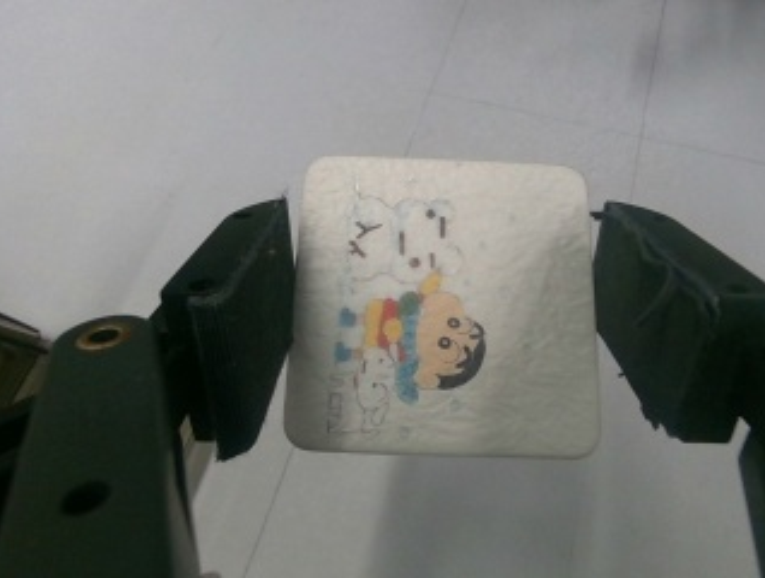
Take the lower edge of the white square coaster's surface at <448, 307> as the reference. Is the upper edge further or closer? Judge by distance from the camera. further
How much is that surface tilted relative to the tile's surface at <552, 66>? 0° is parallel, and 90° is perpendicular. 14 degrees
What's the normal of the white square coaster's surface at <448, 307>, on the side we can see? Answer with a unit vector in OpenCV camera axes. x=-0.01, y=-0.21, z=-0.98
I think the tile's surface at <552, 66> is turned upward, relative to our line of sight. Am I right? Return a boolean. true
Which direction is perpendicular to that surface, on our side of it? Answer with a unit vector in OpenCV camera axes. x=-0.08, y=-0.43, z=-0.90
